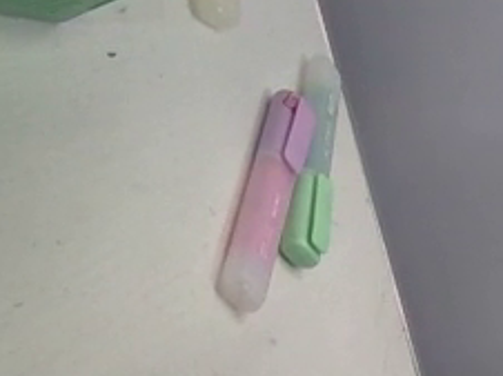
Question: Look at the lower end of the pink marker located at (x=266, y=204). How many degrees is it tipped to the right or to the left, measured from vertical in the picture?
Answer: 17 degrees to the left

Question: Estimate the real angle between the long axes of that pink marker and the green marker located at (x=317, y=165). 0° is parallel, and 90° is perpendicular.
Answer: 7 degrees

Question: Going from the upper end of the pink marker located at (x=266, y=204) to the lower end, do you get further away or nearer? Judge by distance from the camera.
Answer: nearer

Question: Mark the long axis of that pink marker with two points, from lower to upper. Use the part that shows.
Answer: (x=234, y=310) and (x=300, y=94)

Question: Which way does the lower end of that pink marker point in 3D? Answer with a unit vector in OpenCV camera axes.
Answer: (-0.25, 0.74, -0.62)

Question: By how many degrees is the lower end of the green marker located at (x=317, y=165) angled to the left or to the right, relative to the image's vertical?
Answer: 7 degrees to the left

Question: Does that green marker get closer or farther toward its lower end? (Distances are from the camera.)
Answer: closer

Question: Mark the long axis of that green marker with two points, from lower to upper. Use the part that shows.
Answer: (x=304, y=268) and (x=331, y=57)

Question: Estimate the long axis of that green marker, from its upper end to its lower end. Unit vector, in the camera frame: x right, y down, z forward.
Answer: (-0.14, 0.78, -0.61)

